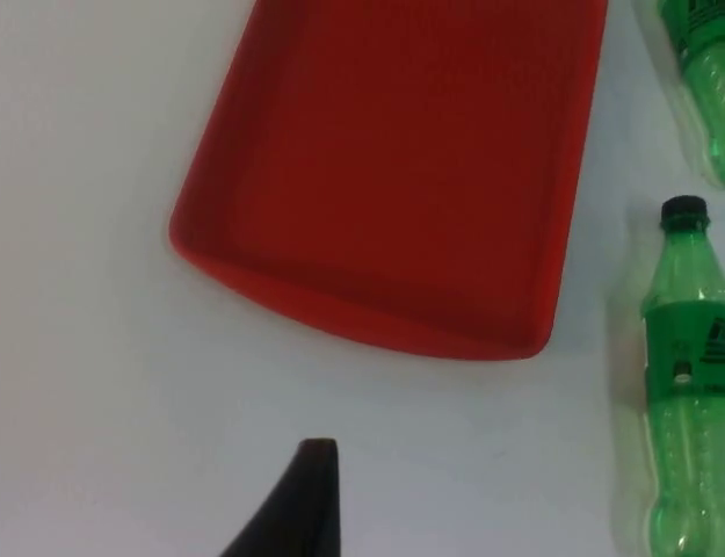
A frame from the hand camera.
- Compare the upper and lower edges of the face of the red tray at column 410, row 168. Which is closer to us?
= lower
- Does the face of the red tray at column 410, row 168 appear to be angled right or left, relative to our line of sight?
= right
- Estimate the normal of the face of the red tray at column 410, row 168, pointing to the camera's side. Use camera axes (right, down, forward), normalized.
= x=0.17, y=-0.35, z=-0.92
